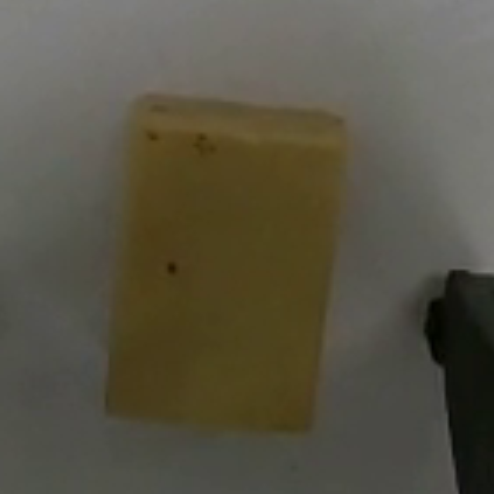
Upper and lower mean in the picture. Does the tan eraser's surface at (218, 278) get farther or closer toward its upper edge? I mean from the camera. Closer.
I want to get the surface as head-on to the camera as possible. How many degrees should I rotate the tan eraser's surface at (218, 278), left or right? Turn it 4 degrees right.
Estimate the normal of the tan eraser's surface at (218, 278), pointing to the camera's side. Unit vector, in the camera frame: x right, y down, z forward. x=-0.04, y=0.32, z=-0.95
